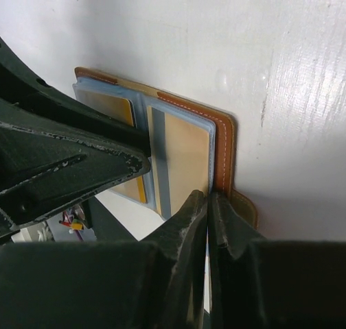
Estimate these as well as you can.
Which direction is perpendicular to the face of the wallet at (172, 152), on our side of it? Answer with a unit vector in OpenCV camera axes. [-0.72, 0.39, -0.57]
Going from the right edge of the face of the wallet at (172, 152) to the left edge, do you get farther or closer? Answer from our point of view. farther
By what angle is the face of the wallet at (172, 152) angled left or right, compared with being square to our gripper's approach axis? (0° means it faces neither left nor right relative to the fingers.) left by 41 degrees
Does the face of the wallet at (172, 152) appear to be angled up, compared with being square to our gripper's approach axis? yes
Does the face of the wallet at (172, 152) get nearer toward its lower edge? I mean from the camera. no
